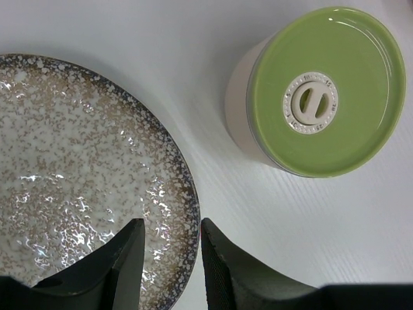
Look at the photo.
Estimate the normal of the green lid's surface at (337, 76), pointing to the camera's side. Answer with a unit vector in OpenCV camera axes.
x=0.24, y=0.13, z=-0.96
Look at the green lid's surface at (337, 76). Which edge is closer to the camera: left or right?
The left edge
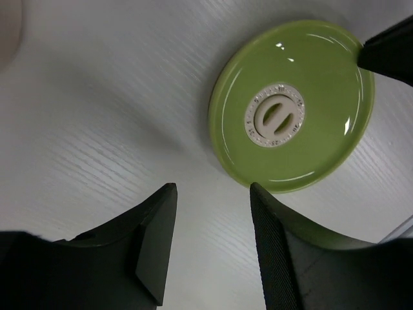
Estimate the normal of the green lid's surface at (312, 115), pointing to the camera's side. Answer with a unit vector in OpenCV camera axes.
x=0.23, y=0.44, z=-0.87
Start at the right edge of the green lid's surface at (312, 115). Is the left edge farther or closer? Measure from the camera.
Closer
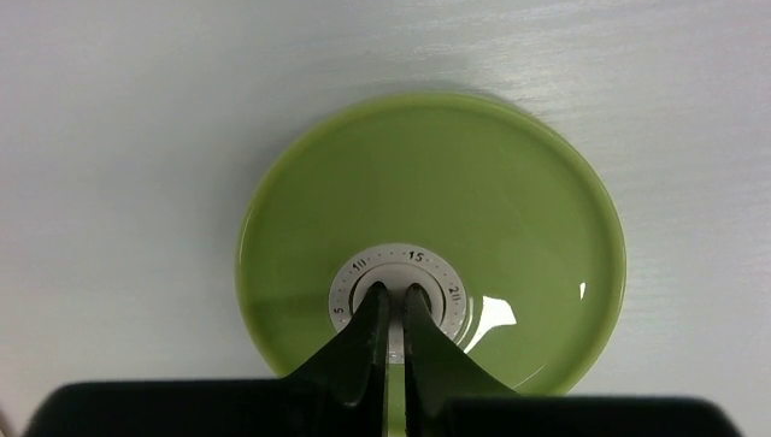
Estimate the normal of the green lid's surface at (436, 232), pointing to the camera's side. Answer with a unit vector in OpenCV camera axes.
x=-0.05, y=0.28, z=-0.96
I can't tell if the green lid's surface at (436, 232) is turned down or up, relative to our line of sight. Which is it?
Down
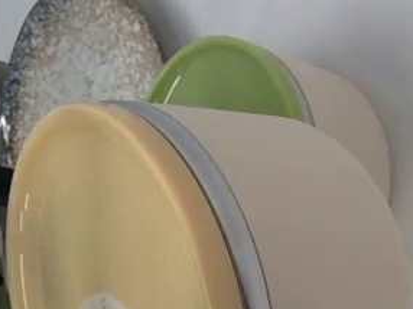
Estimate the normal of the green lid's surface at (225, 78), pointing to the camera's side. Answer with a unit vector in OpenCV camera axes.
x=-0.74, y=0.12, z=-0.67
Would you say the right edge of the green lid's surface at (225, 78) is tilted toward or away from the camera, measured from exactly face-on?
Toward the camera
